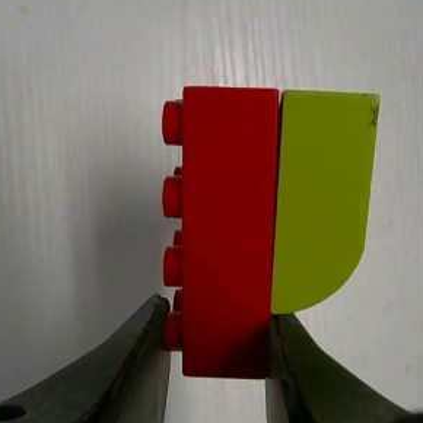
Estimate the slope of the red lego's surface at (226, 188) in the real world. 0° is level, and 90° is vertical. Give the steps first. Normal (right, down, forward): [-0.05, 0.11, -0.99]
Up: [0.16, -0.04, -0.99]
Result: 15°
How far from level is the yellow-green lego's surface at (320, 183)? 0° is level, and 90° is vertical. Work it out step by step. Normal (right, down, forward): [-0.06, 0.12, -0.99]
Up: [0.16, -0.04, -0.99]
Result: 16°
